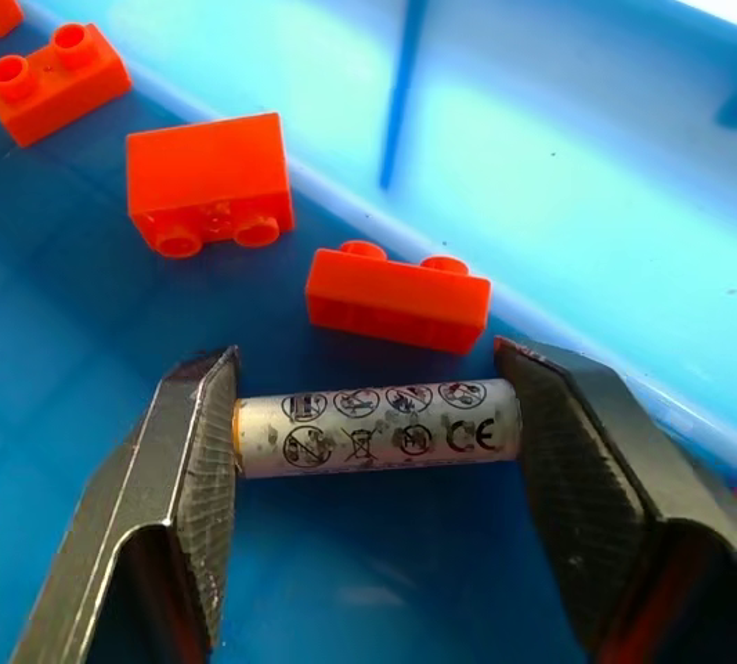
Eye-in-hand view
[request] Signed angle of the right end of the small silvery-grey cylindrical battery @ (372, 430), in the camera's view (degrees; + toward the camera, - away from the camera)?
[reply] -2
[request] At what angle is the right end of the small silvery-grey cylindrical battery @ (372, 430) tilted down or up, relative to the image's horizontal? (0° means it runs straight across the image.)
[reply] 3° up
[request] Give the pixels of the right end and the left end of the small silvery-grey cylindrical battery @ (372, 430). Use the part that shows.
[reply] (520, 421) and (234, 437)
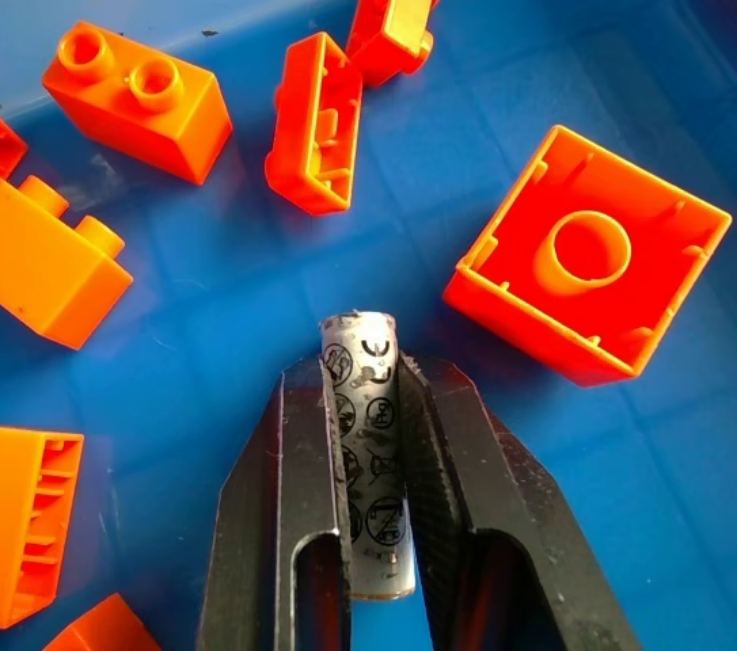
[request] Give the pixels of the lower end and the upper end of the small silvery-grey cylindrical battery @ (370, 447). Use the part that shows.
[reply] (386, 599) and (357, 312)
